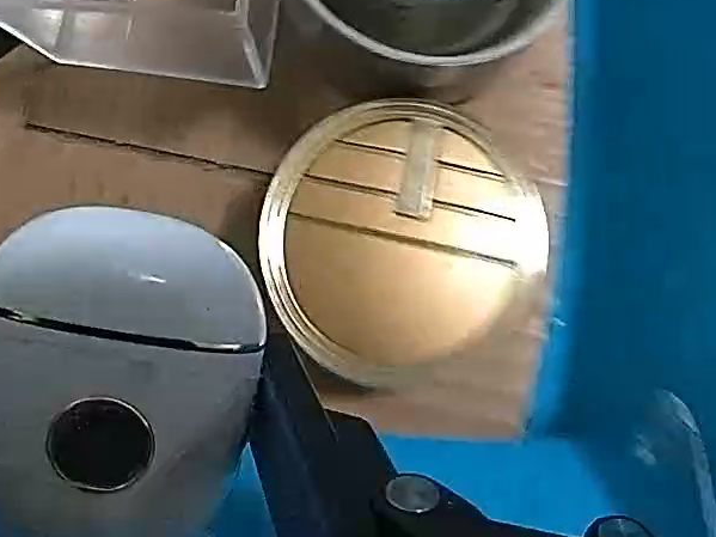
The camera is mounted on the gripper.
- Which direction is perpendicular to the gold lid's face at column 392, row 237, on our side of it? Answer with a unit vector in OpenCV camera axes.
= [0.01, -0.04, -1.00]
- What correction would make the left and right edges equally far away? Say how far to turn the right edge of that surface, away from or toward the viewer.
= turn it toward the viewer by 3°
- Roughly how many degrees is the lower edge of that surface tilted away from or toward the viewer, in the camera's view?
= toward by 5°
